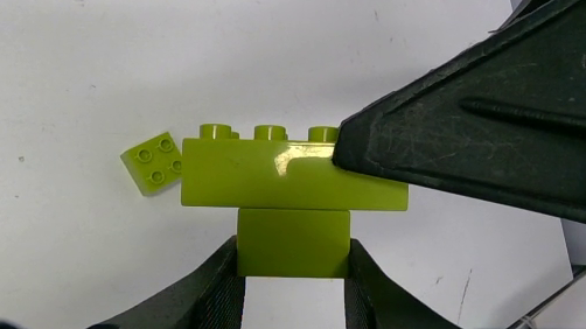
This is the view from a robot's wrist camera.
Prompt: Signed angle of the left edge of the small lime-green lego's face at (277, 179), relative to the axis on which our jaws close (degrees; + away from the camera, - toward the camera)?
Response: -4

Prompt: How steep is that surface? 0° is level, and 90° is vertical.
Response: 32°.

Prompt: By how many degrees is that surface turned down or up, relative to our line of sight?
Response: Down by 1°.

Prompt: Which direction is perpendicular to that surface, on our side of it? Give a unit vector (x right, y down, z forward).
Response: [0.02, -0.01, -1.00]

